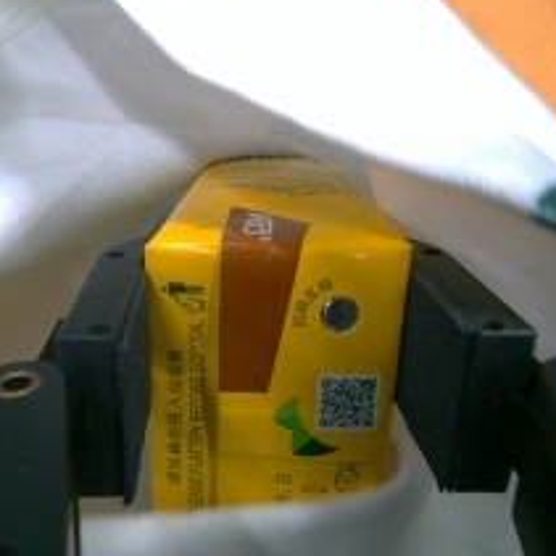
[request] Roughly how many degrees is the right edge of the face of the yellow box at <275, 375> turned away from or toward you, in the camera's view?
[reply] Away by 4 deg.
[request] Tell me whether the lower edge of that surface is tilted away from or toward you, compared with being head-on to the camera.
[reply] Away.
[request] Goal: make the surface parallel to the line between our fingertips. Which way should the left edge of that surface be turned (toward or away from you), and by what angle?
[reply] Turn it toward me by 2 deg.
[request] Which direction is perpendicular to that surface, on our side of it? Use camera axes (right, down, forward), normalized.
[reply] [0.08, 0.32, -0.94]
